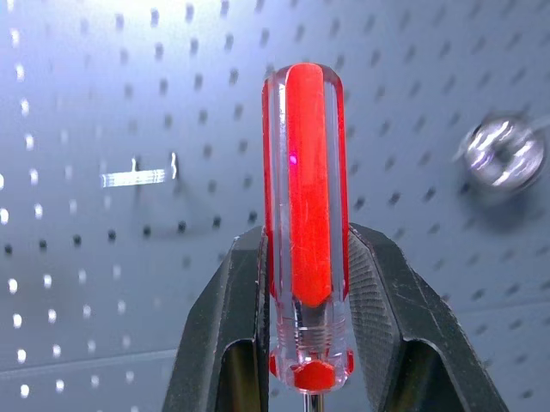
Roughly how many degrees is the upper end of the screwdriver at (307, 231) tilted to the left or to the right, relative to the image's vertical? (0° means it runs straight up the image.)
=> 3 deg to the left.
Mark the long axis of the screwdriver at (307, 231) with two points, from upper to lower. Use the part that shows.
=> (298, 63) and (316, 411)
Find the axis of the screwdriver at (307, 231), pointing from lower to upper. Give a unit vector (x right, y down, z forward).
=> [-0.06, -1.00, -0.02]
